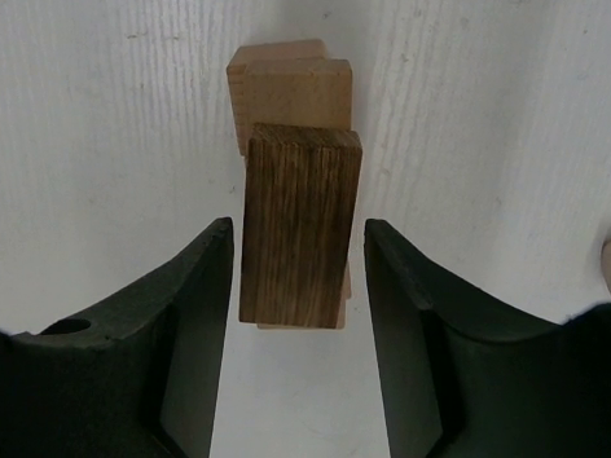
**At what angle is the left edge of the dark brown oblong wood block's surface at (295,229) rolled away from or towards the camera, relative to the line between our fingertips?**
0 degrees

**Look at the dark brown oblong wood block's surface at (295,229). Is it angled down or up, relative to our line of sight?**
Down

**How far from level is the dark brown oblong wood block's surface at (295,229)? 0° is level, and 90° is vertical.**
6 degrees

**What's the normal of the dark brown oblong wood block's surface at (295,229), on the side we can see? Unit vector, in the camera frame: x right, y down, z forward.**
x=-0.01, y=0.42, z=-0.91

